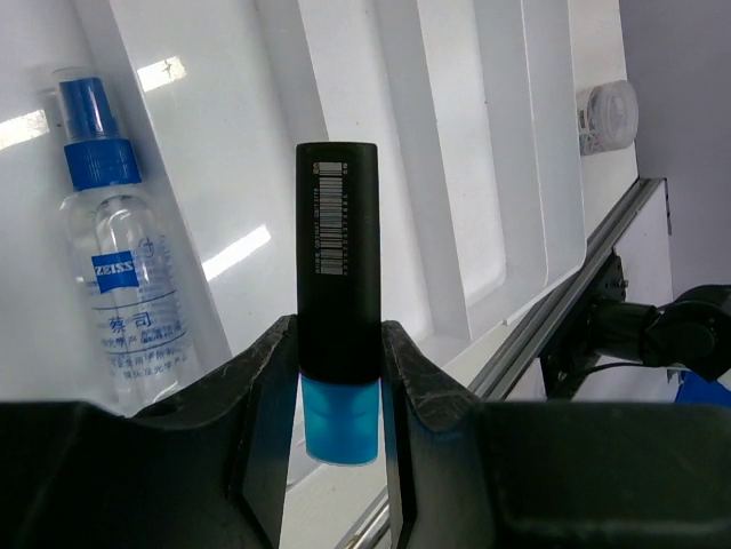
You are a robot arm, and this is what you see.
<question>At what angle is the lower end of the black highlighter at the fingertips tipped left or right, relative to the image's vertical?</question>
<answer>2 deg right.</answer>
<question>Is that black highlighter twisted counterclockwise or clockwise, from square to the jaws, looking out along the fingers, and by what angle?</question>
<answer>2 deg counterclockwise.</answer>
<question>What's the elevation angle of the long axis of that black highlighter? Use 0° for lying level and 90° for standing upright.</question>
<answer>4 deg.</answer>
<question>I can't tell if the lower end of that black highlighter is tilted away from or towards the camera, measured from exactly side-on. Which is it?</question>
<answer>Away.</answer>
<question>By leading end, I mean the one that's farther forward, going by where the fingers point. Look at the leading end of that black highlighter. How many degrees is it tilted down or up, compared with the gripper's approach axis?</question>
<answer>54 deg up.</answer>
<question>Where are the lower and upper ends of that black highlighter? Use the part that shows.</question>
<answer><345, 465> and <333, 142></answer>
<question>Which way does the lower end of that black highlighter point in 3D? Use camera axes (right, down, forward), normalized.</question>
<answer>x=0.02, y=0.97, z=0.24</answer>
